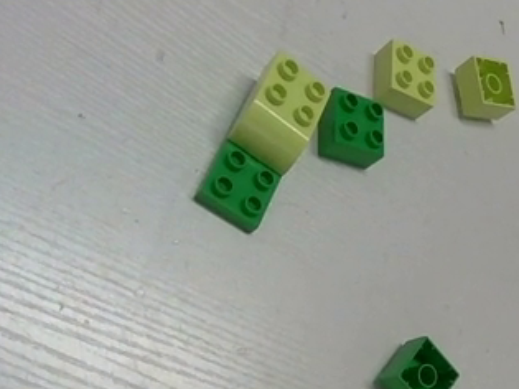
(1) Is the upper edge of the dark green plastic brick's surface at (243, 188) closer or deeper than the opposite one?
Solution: Deeper.
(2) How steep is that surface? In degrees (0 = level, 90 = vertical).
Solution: 2°.
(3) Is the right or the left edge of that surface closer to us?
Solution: Left.
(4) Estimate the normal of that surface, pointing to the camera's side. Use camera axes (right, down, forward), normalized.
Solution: [0.40, -0.31, -0.86]
